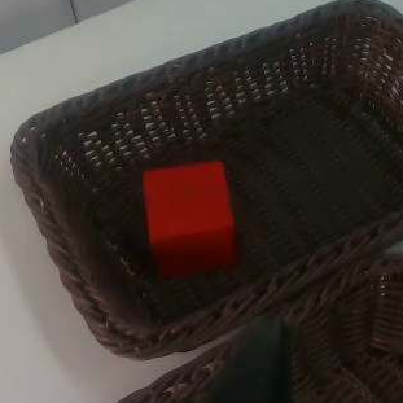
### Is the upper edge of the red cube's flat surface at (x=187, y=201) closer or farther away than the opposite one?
farther away

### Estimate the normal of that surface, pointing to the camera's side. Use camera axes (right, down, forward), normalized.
(-0.08, -0.54, -0.84)

